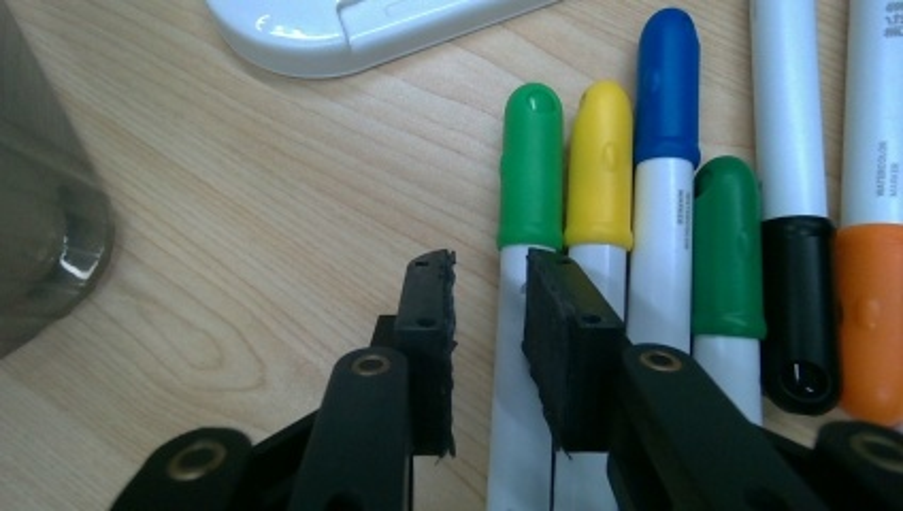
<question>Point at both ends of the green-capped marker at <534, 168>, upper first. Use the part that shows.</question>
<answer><538, 83> and <529, 247></answer>
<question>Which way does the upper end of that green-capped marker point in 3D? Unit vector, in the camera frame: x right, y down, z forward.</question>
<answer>(0.09, -0.98, 0.19)</answer>
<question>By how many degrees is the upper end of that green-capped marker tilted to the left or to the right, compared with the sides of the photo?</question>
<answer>3° to the right</answer>
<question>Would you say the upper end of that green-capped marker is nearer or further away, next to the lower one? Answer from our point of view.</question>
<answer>Further away</answer>
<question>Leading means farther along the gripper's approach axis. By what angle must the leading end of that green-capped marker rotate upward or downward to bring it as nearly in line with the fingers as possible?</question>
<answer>Turn it 61° downward</answer>
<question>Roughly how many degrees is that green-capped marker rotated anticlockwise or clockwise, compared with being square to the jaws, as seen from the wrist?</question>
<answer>5° clockwise</answer>
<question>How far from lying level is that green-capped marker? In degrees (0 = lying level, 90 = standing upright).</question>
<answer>0°</answer>
